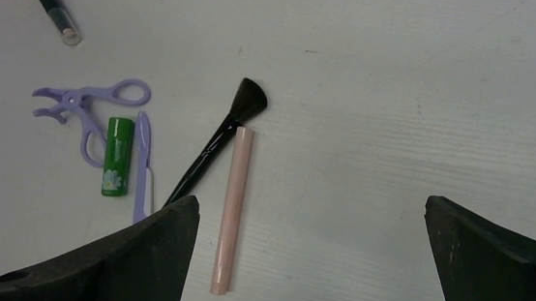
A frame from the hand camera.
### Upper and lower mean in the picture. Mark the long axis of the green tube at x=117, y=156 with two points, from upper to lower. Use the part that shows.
x=121, y=118 and x=114, y=196

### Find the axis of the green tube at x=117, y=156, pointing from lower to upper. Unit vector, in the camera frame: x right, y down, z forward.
x=0.05, y=-0.99, z=0.09

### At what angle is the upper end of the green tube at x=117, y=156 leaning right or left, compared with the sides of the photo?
5 degrees right

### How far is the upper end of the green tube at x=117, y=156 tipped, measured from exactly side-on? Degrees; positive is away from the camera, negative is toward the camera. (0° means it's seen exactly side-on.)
3

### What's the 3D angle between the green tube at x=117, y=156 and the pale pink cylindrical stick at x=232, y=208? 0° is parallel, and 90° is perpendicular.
6 degrees

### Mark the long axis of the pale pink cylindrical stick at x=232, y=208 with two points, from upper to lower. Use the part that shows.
x=246, y=127 and x=218, y=294

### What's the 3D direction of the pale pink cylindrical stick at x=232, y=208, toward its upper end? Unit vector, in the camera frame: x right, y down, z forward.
x=0.16, y=-0.98, z=0.07

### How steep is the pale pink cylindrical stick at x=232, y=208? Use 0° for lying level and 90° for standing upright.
1 degree

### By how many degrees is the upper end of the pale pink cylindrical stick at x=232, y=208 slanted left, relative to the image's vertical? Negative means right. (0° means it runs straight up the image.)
-10

